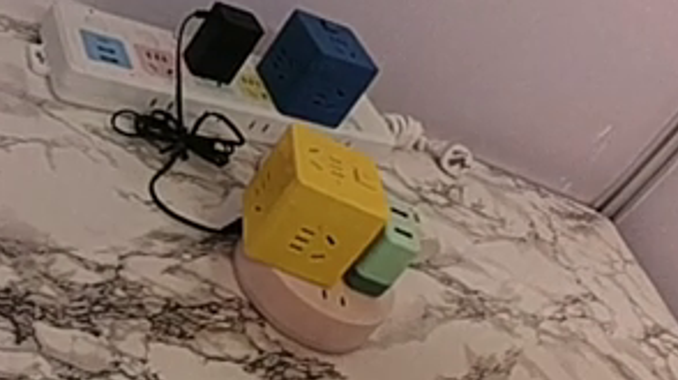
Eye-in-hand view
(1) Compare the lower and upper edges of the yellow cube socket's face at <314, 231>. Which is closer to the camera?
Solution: upper
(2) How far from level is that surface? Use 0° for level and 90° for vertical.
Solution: 89 degrees
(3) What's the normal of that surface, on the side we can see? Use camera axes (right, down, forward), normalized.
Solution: x=0.11, y=0.59, z=-0.80
